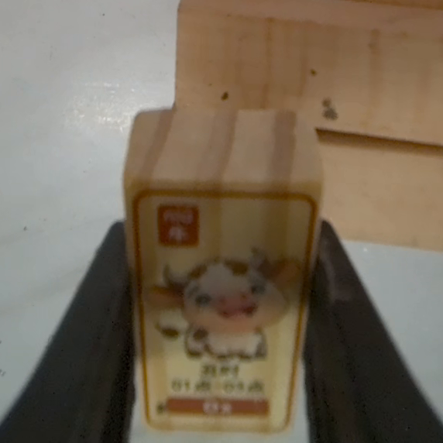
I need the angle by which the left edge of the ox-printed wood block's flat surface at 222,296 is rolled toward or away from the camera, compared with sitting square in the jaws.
2 deg away from the camera

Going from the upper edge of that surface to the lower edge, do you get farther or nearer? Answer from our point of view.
Farther

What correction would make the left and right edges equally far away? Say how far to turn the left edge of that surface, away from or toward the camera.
Turn it 2 deg toward the camera

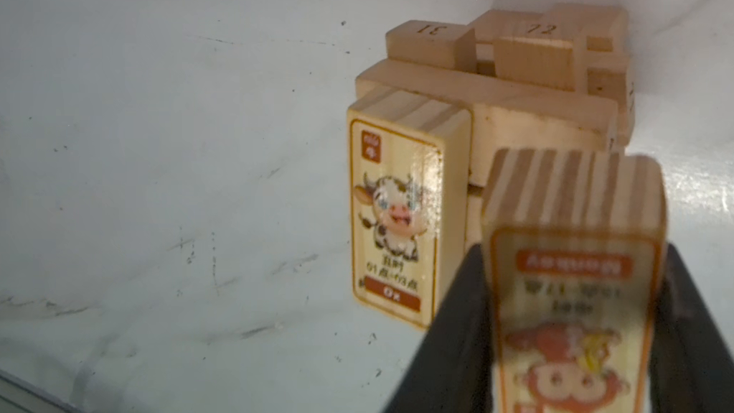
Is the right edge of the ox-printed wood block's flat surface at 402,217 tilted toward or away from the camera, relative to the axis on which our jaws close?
Toward the camera

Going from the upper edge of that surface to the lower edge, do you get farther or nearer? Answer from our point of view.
Farther

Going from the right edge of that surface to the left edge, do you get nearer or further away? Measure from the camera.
Further away

